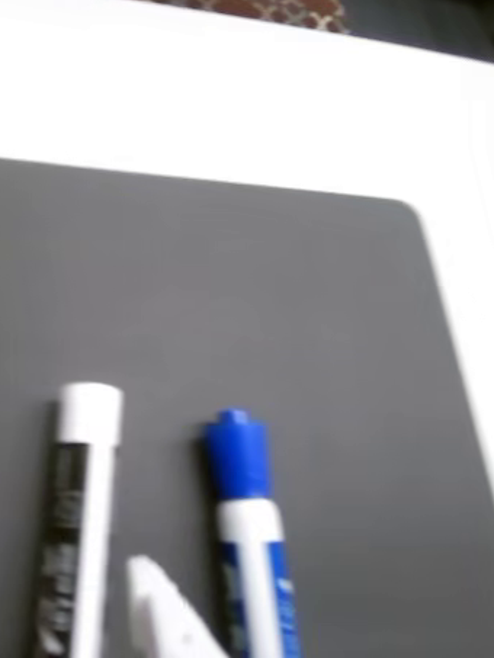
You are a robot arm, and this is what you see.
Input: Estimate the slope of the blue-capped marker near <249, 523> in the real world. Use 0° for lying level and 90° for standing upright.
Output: 1°
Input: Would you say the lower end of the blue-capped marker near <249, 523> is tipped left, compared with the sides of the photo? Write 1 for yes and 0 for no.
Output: 0
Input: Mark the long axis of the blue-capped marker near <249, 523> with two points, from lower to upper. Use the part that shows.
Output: <271, 657> and <230, 409>
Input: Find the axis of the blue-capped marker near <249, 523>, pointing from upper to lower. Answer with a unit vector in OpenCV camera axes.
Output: (0.16, 0.92, -0.36)
